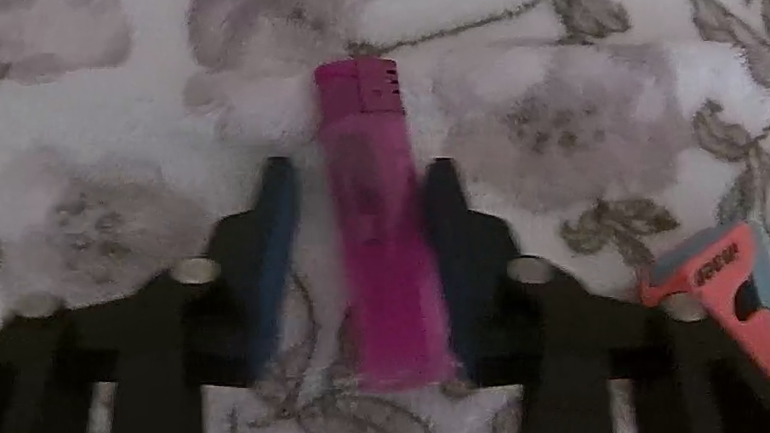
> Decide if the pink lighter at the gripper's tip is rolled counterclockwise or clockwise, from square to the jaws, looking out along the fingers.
counterclockwise
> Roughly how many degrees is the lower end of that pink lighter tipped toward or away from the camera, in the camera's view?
toward the camera by 5°
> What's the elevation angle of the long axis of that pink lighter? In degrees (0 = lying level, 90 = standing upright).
0°
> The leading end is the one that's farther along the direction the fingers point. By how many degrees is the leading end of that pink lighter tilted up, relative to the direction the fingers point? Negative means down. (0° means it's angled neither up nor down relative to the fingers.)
49
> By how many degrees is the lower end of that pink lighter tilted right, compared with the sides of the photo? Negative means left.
10
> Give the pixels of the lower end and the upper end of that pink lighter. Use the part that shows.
x=411, y=387 and x=355, y=58
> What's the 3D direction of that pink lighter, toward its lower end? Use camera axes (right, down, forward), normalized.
[0.17, 0.98, -0.09]
